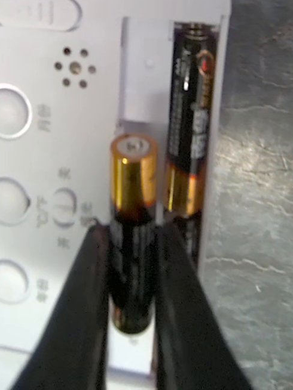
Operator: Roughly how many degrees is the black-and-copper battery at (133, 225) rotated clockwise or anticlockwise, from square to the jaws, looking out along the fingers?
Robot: 0 deg.
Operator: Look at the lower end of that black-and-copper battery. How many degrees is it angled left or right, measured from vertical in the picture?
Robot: Left by 1 deg.
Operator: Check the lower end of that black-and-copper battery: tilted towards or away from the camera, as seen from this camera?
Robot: Away.
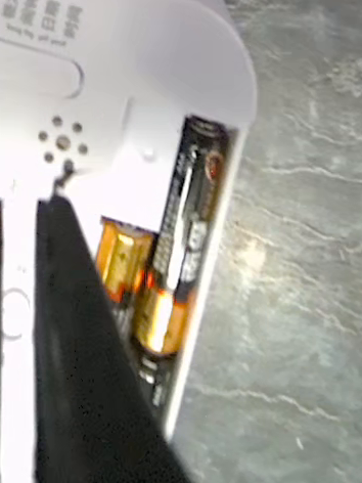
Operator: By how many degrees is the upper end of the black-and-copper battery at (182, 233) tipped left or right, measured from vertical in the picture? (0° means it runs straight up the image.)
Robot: Right by 15 deg.
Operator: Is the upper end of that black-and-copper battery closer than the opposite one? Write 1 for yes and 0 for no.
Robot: 1
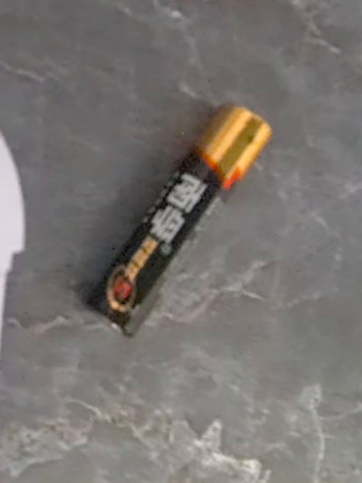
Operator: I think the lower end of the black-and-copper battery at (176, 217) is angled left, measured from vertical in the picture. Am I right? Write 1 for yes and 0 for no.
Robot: 1
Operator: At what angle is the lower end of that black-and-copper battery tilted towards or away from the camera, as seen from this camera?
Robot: Towards by 16 deg.
